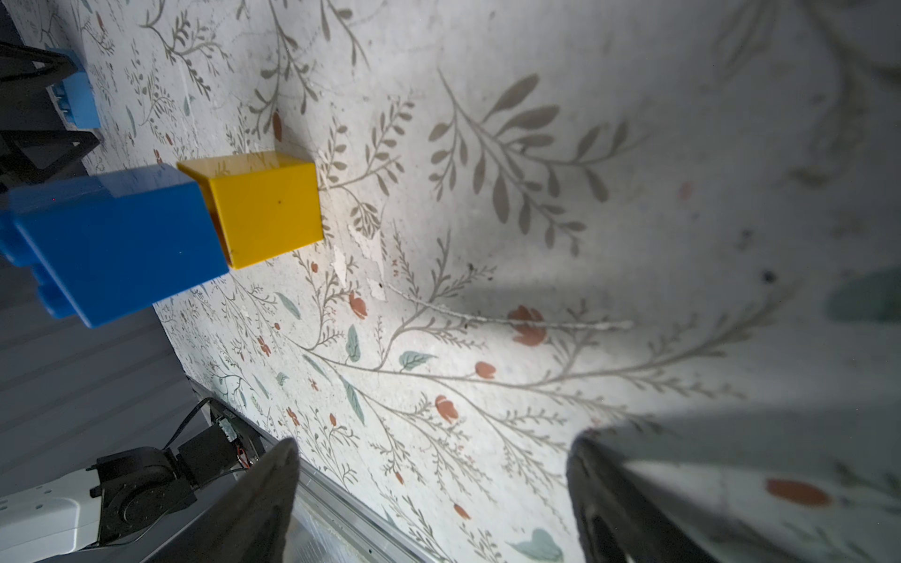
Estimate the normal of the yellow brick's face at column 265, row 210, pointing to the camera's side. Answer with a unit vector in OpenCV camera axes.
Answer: (0.79, 0.39, -0.48)
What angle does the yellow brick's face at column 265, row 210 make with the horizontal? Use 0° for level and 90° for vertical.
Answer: 88°.
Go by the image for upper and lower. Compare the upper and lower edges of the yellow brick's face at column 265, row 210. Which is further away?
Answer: The lower edge.
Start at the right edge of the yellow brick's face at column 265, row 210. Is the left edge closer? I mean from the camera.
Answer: Yes.
